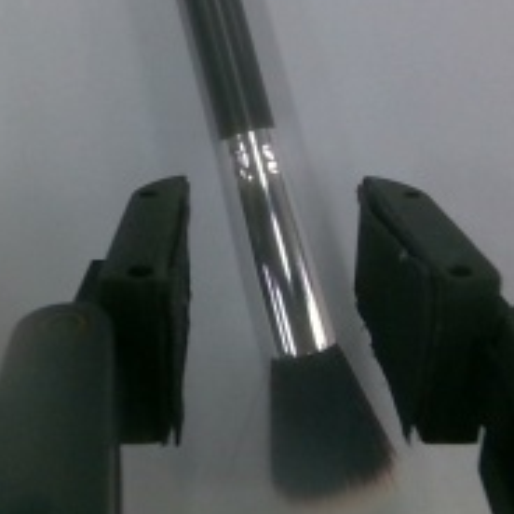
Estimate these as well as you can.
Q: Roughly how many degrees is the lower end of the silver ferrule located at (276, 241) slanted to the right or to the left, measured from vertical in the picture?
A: Right by 16 deg.
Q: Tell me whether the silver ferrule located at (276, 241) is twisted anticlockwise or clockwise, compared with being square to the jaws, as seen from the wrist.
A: Anticlockwise.
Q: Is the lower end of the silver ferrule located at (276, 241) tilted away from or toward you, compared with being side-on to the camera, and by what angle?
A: Away by 3 deg.
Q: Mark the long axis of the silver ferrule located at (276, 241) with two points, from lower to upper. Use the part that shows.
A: (309, 353) and (245, 132)
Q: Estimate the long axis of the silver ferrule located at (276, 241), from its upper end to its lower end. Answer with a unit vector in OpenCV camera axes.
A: (0.27, 0.96, 0.07)
